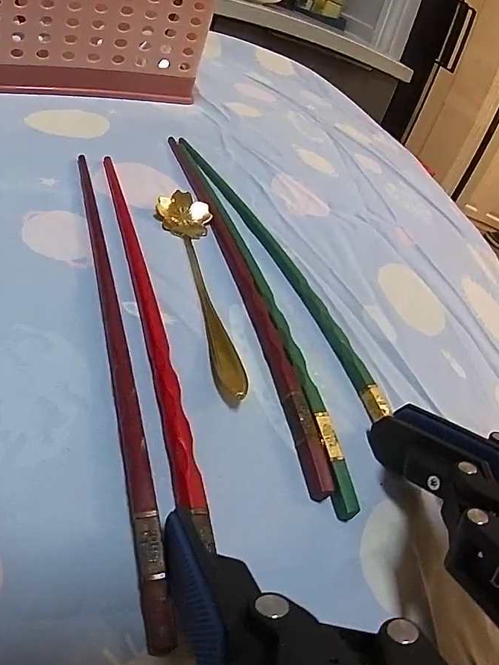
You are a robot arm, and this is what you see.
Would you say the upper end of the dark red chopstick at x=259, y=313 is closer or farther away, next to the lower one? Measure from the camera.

farther away

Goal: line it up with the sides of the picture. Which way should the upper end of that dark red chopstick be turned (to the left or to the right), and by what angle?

turn it right by 23°

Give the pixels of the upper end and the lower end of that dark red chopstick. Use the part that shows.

x=171, y=136 and x=323, y=499

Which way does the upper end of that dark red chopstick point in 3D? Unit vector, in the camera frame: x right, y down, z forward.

[-0.29, -0.77, 0.57]

